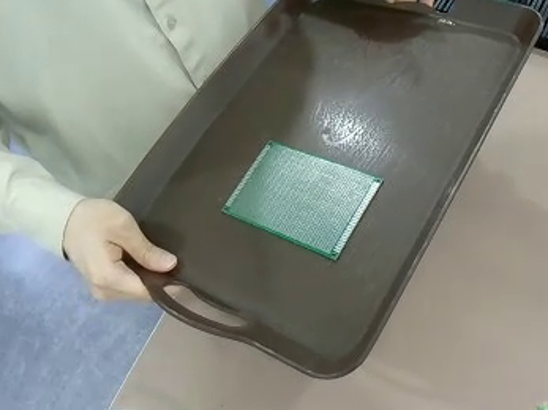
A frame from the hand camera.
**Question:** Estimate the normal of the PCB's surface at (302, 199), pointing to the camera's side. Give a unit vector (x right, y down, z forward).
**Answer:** [-0.36, -0.48, -0.80]

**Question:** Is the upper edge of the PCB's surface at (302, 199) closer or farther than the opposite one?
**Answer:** farther

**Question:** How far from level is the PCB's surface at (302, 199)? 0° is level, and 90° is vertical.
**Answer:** 5°

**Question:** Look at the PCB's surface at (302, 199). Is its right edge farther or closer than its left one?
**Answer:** closer

